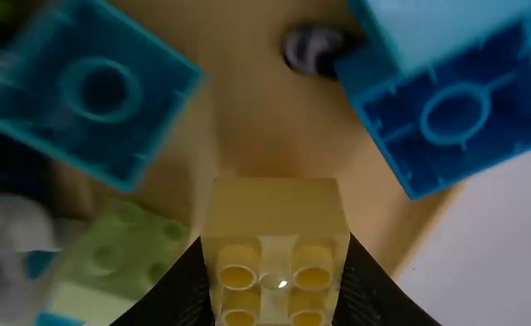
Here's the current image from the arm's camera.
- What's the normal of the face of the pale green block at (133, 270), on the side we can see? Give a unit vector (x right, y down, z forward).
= (0.47, -0.63, -0.62)
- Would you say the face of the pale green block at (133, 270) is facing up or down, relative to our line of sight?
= Up
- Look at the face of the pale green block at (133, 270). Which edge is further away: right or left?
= The right edge
